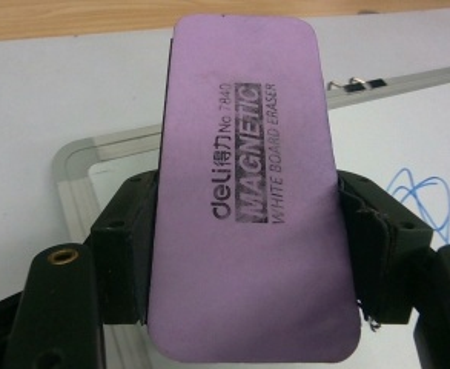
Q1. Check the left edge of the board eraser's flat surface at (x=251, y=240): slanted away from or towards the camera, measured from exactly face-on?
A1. towards

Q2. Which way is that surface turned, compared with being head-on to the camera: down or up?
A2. up

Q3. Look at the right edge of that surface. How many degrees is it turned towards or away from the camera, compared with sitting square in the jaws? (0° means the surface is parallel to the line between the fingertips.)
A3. 4° away

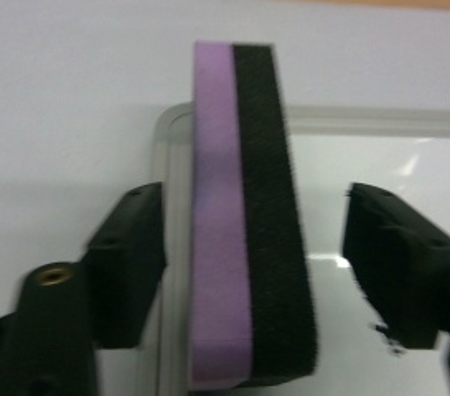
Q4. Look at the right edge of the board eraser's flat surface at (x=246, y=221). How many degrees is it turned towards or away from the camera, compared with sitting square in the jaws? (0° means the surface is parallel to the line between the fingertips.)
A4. 3° away

